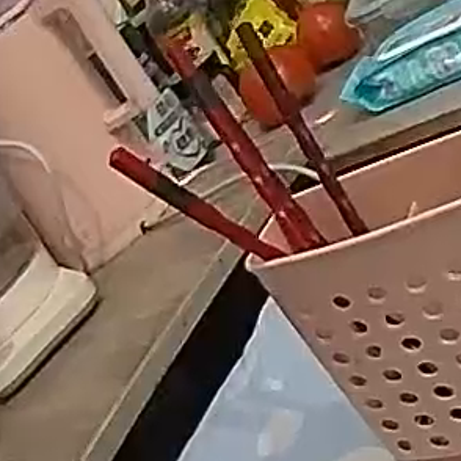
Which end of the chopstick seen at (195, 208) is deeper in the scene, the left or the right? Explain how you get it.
Ends: right (281, 262); left (110, 152)
Axis, left to right (right, down, forward): [0.81, 0.48, 0.35]
Result: Right.
